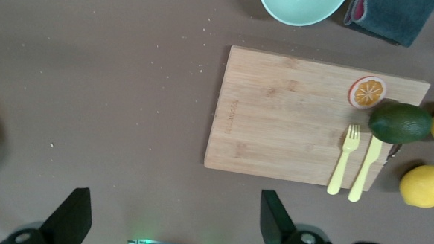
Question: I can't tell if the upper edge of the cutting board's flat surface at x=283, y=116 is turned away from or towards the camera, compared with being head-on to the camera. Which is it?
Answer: Towards.

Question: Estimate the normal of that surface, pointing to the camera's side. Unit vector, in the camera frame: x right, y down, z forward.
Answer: x=0.03, y=0.53, z=-0.85

